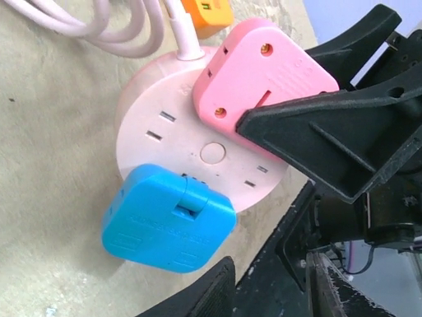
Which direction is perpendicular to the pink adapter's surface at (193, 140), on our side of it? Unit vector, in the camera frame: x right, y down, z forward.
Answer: (0.20, 0.52, -0.83)
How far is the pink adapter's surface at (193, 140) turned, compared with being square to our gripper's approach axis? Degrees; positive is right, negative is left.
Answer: 22
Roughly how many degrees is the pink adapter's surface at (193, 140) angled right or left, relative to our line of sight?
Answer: 10° right
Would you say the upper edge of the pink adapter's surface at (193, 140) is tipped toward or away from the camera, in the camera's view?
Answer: Toward
